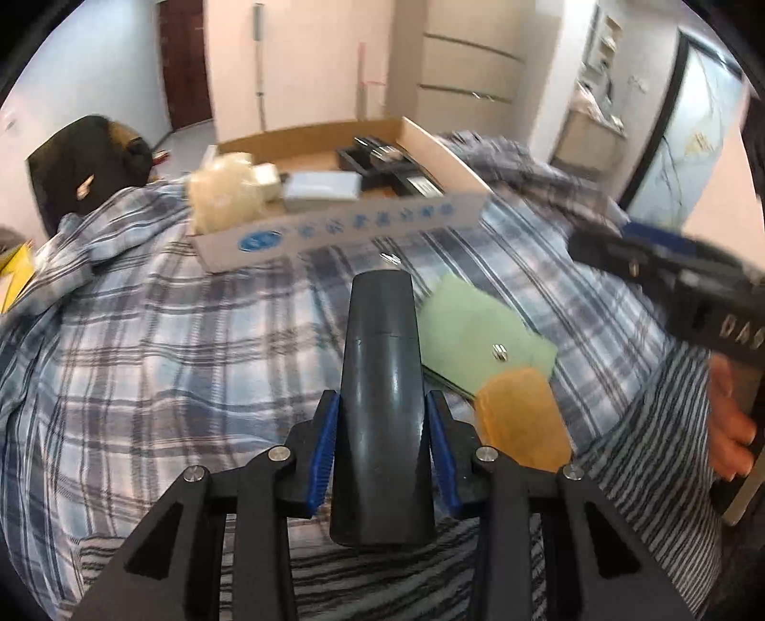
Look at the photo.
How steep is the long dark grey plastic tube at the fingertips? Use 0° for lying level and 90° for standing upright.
7 degrees
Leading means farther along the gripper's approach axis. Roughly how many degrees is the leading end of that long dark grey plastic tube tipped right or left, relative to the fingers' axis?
2 degrees right
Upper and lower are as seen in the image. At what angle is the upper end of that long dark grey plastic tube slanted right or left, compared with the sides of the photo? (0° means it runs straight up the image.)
2 degrees right
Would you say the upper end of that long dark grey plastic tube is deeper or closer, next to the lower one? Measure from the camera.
deeper
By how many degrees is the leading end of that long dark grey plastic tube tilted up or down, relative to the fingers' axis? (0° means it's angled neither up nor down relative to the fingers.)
32 degrees up
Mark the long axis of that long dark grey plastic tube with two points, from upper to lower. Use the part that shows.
(386,270) and (379,547)
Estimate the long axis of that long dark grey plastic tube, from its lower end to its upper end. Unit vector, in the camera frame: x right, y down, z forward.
x=0.03, y=-0.71, z=0.70
